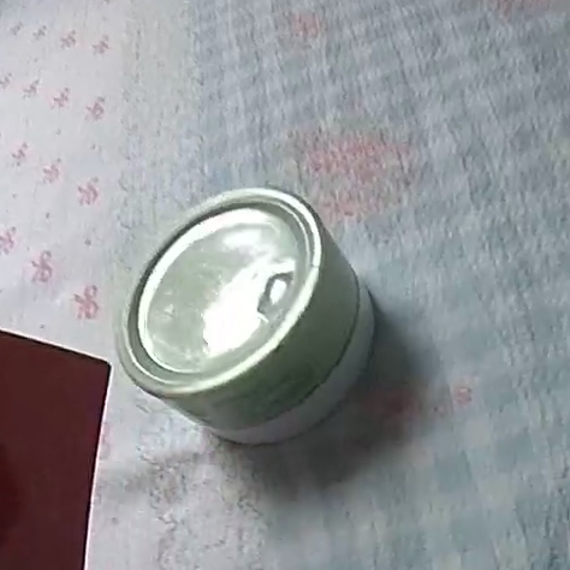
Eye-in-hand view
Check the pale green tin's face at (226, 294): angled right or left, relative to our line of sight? Left
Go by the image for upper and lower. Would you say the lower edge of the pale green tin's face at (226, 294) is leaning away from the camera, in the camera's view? No
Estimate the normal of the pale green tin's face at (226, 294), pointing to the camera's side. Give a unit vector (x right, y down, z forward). x=-0.44, y=-0.48, z=-0.76
